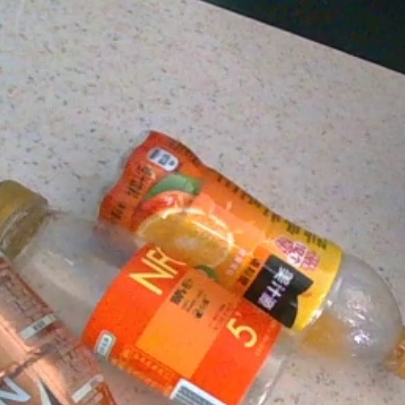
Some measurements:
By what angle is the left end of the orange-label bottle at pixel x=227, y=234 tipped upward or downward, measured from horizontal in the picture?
34 degrees up
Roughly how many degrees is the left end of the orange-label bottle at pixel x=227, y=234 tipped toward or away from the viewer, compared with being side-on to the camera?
6 degrees toward
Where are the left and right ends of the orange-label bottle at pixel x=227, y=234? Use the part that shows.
x=124, y=164 and x=326, y=301
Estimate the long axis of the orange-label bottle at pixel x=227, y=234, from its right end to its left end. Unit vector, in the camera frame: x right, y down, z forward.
x=-0.82, y=-0.57, z=-0.03
